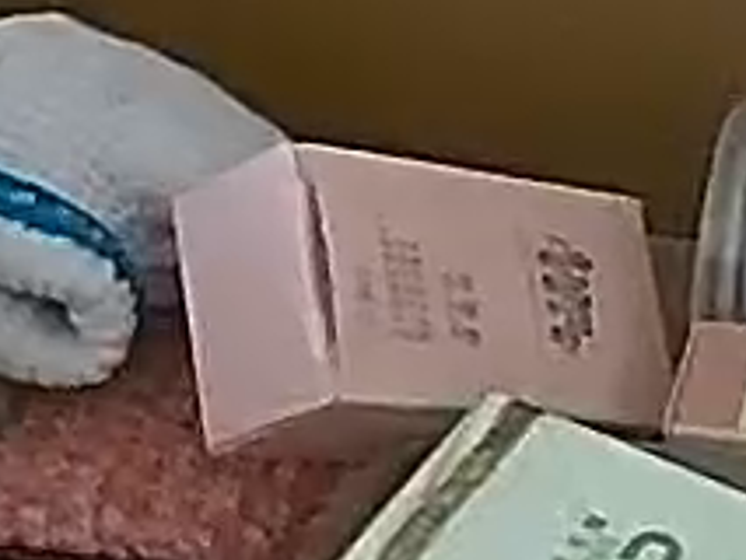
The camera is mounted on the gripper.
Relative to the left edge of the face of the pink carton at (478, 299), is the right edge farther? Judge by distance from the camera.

yep

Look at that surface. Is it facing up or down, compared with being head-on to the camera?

up

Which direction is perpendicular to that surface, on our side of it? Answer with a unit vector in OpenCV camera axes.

x=0.66, y=-0.32, z=-0.68

